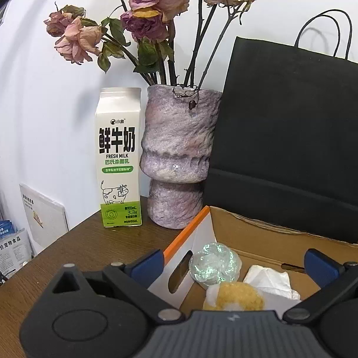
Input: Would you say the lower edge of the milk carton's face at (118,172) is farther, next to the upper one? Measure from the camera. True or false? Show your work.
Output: Normal (right, down, forward): x=0.20, y=0.35, z=-0.92
Result: true
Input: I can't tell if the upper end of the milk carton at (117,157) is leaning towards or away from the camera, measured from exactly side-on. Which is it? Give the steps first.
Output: Ends: upper (118,87); lower (123,227)
Axis, lower to upper (right, down, forward): x=0.02, y=-0.94, z=-0.33
Result: towards the camera
